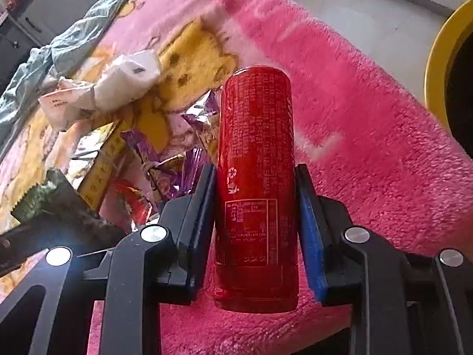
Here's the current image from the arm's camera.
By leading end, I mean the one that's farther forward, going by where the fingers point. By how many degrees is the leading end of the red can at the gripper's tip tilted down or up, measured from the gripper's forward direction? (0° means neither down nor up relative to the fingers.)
Up by 48 deg.
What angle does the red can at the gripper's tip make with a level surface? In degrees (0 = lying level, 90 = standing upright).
12 deg.
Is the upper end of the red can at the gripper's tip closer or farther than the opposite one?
Farther.
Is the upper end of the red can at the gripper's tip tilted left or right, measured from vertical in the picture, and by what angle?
Left by 1 deg.
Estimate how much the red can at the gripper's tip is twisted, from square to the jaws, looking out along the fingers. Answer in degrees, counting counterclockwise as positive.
1
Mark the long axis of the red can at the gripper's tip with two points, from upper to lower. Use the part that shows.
x=255, y=66 and x=258, y=313
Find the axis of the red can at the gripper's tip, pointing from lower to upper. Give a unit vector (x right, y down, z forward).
[0.01, -0.98, 0.22]
